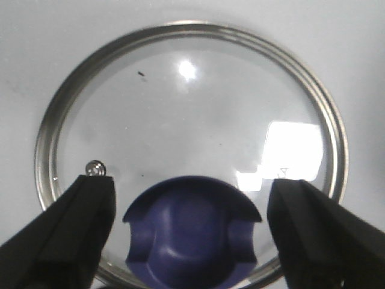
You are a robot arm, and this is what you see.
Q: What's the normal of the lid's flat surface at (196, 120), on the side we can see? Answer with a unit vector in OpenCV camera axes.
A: (0.02, 0.36, -0.93)
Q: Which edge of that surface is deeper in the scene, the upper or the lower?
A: Lower.
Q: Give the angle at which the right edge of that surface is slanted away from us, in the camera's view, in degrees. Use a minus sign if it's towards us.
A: 2
